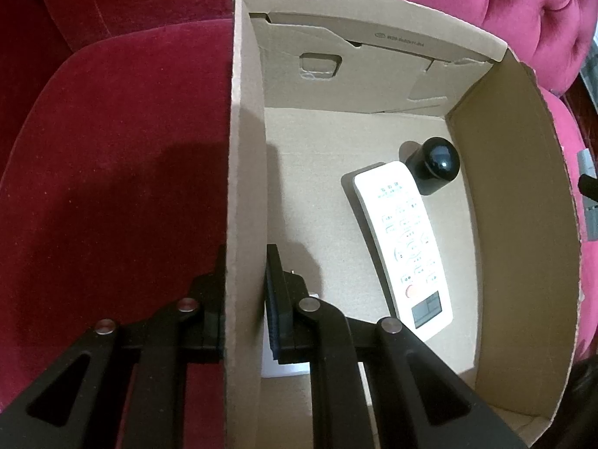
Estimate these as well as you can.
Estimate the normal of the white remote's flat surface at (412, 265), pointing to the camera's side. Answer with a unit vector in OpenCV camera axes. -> x=0.16, y=-0.09, z=-0.98
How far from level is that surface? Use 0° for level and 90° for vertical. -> 10 degrees
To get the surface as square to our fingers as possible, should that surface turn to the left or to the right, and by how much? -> turn it 4 degrees right
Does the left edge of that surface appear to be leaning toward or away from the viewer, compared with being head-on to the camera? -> toward
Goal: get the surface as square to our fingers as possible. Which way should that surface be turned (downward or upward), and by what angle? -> turn it 29 degrees down
